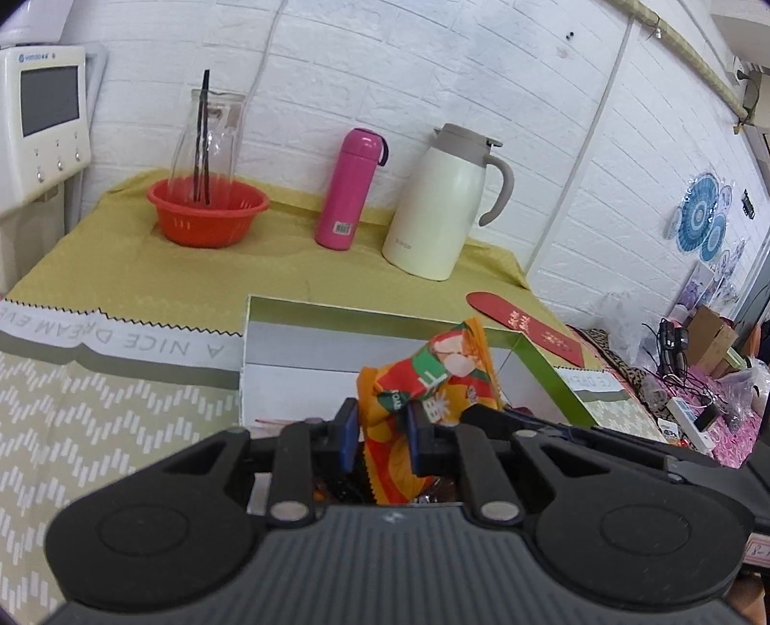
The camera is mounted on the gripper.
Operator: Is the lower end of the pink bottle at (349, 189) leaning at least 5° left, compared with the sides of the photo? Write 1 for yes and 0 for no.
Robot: 1
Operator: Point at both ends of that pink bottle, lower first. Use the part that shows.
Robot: (329, 249) and (370, 130)
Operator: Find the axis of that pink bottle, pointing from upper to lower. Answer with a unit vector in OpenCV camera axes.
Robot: x=-0.33, y=0.86, z=0.40
